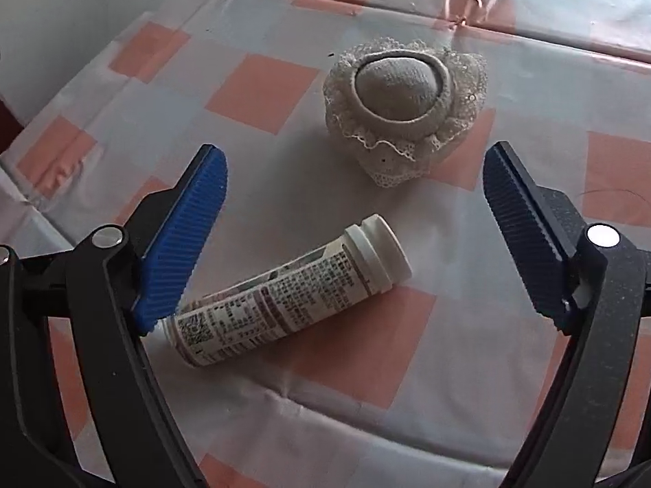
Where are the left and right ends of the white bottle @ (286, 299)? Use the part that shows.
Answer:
(169, 343) and (400, 244)
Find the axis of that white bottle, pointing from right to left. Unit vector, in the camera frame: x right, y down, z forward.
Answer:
[-0.89, 0.45, 0.02]
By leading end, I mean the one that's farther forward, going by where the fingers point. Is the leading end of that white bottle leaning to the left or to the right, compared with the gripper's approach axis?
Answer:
right
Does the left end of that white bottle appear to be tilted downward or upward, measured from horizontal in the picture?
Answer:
down
